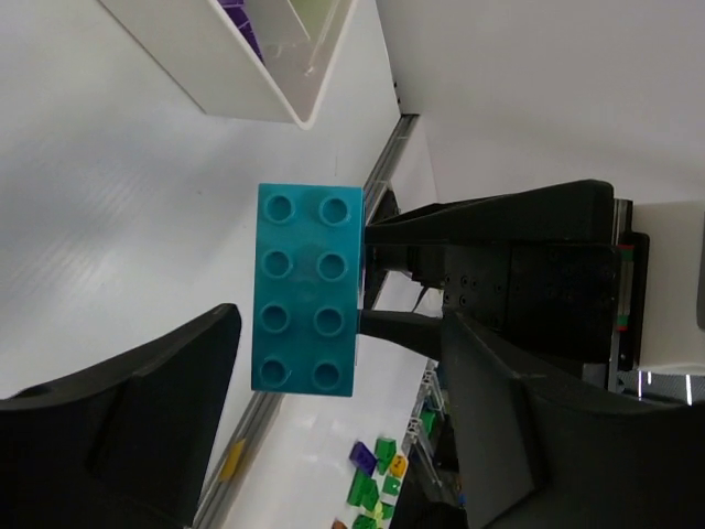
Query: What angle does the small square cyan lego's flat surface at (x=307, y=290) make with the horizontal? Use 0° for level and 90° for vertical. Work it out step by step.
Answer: Normal (right, down, forward): [0.00, 0.08, -1.00]
Up: [0.89, 0.09, -0.44]
Result: 63°
